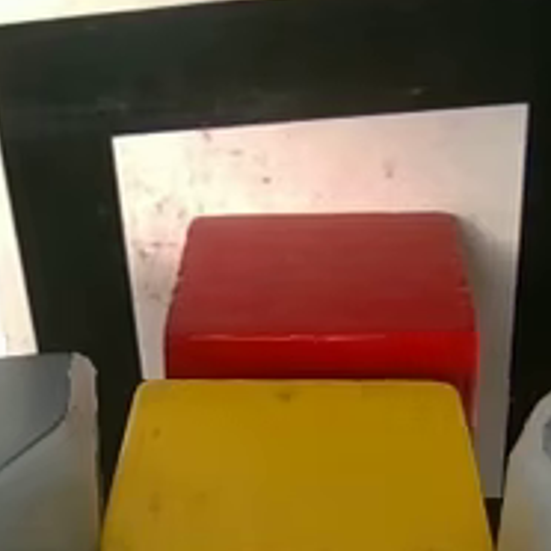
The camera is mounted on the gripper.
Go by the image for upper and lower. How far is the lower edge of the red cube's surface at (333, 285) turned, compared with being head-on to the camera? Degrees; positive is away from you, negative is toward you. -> -64
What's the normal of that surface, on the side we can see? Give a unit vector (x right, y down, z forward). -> [-0.02, -0.90, -0.43]
